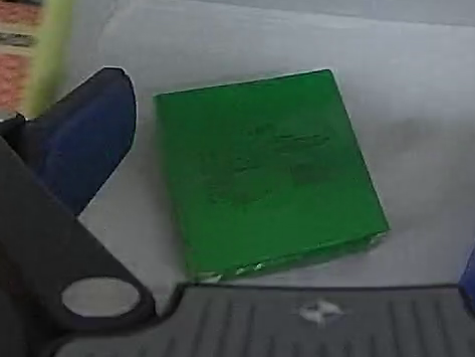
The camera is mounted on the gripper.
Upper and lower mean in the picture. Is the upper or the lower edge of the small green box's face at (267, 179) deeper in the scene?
upper
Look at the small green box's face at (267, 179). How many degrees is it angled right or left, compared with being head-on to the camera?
7° right
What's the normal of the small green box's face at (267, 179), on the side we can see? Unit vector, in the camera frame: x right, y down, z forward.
(0.08, -0.35, -0.93)
